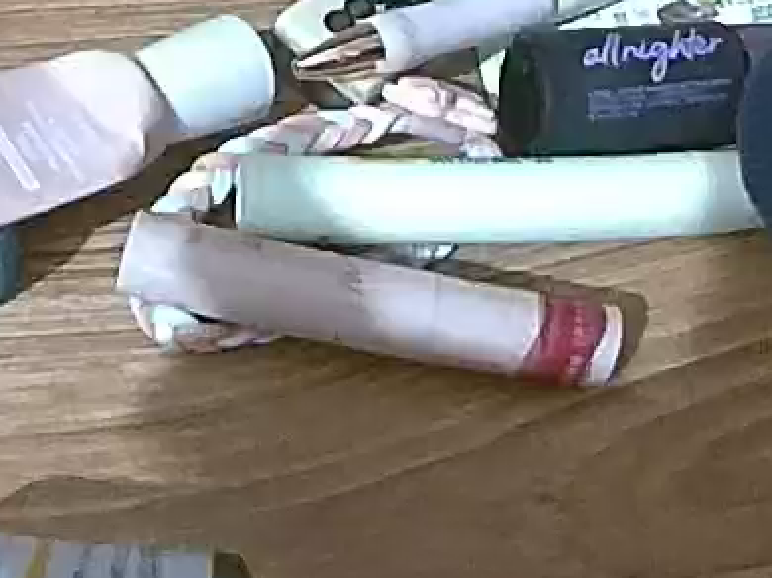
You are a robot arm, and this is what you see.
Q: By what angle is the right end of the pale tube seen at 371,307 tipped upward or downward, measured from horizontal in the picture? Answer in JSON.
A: {"direction": "down", "degrees": 12}
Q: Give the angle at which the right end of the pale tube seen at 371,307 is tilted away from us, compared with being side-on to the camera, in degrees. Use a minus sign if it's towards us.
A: 6
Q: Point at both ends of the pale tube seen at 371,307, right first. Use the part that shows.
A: 620,352 and 125,246
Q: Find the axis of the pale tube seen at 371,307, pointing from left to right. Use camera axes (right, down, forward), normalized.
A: x=0.97, y=0.23, z=0.11
